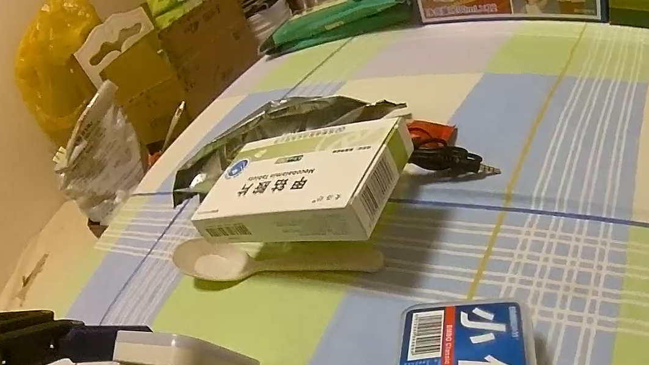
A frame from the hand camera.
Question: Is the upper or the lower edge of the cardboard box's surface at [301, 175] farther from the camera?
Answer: Upper

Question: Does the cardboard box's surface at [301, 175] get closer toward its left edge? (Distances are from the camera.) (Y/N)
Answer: N

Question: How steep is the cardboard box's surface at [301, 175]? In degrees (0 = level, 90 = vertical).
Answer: 4 degrees

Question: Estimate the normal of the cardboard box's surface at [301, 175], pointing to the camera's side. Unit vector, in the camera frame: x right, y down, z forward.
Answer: [-0.44, -0.71, -0.54]

